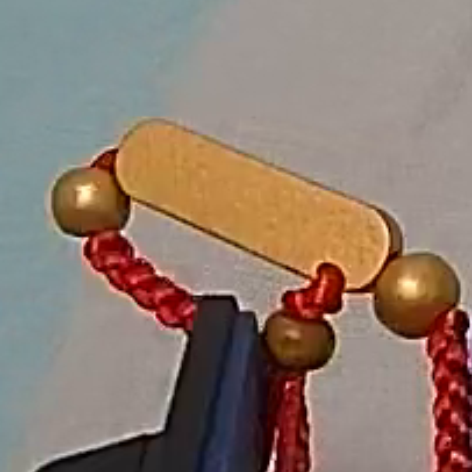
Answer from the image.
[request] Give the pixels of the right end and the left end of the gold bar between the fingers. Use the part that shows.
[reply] (x=395, y=260) and (x=119, y=148)
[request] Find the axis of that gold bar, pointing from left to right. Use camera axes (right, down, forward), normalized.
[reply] x=0.81, y=0.34, z=-0.48
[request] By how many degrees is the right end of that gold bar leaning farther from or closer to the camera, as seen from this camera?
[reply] 29° closer to the camera
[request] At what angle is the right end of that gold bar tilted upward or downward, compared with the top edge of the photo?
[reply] 22° downward
